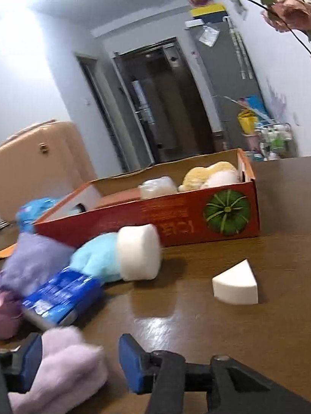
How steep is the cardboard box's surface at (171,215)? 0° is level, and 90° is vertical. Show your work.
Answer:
Normal (right, down, forward): (-0.20, 0.40, -0.89)
Up: (-0.27, -0.91, -0.31)
Result: 88°
